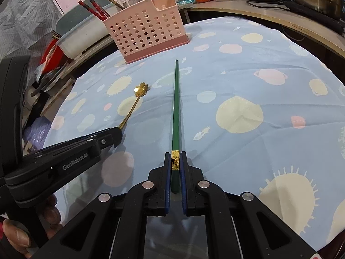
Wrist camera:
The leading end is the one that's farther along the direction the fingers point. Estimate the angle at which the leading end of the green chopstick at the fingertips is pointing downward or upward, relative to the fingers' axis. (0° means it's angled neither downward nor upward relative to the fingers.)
upward by 33 deg
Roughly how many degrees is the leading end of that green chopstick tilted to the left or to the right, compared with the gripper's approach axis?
to the right by 1 deg
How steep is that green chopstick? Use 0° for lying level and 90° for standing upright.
3 deg
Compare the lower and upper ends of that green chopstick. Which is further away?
the upper end
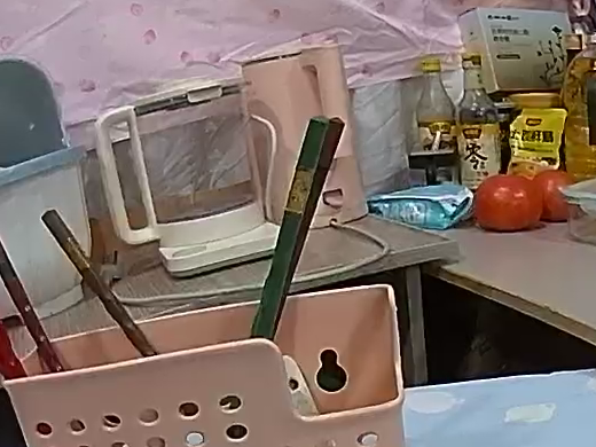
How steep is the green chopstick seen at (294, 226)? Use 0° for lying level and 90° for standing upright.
65 deg
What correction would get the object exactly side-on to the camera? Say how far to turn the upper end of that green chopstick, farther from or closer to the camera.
turn it farther from the camera by 20 deg
